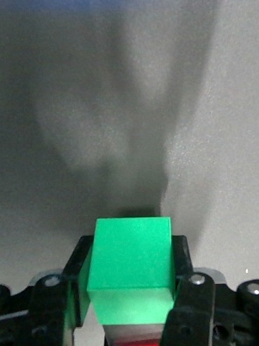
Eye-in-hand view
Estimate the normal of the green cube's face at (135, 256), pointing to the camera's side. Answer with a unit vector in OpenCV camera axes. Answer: (-0.04, -0.71, -0.70)
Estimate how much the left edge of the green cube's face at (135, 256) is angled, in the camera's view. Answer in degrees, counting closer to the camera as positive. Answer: -2
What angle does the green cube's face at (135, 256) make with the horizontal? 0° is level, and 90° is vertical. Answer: 87 degrees
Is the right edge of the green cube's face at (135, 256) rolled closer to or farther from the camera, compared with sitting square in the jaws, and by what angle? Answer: farther from the camera by 2 degrees
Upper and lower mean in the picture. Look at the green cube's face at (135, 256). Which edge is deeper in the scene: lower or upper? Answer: the upper edge
